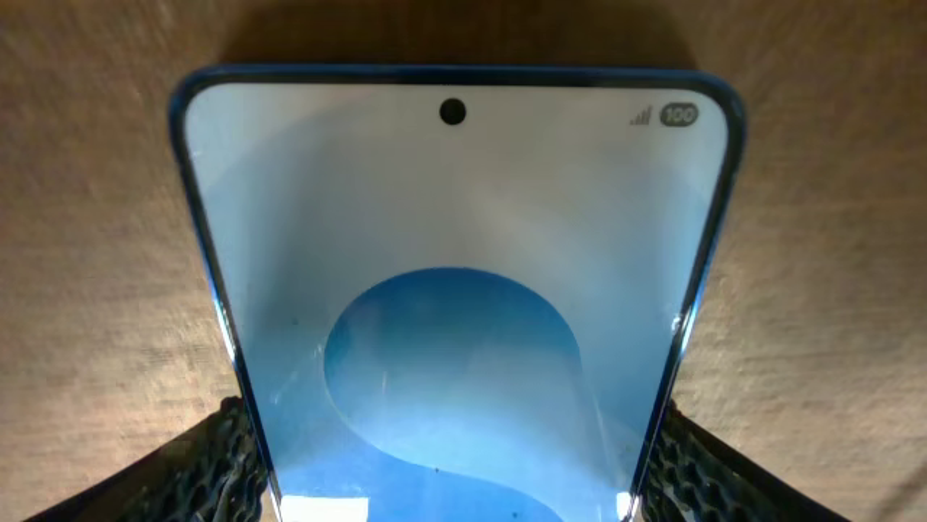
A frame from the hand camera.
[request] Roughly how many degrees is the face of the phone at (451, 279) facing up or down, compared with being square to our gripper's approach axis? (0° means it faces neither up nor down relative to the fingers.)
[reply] down by 2 deg
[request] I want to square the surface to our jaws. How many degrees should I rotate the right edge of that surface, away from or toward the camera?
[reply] 0 deg
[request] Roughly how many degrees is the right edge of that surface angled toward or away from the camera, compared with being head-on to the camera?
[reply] toward the camera by 2 deg
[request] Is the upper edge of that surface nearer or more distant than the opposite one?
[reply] nearer
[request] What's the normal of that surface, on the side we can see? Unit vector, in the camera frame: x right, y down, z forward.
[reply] x=-0.01, y=0.47, z=-0.88
